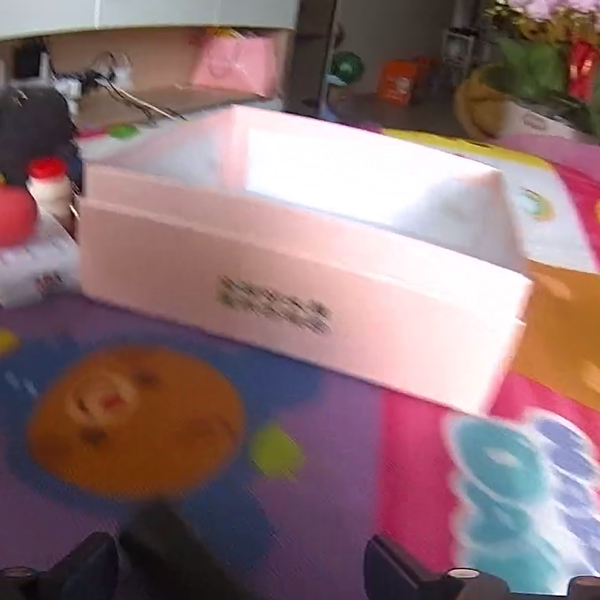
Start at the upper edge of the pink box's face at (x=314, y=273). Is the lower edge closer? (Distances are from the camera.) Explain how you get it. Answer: Normal (right, down, forward): [-0.22, 0.41, -0.89]
Result: No.
